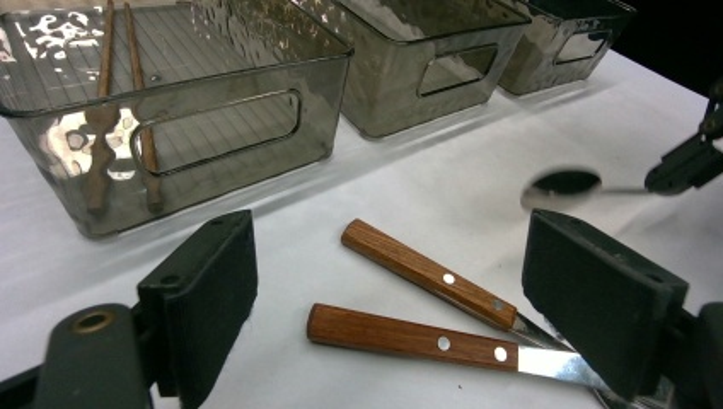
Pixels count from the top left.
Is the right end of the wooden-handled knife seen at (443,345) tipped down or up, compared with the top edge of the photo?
Down

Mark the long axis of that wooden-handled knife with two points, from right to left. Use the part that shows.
(607,373) and (307,322)

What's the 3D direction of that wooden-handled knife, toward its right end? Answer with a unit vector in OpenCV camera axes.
x=0.98, y=0.19, z=0.07

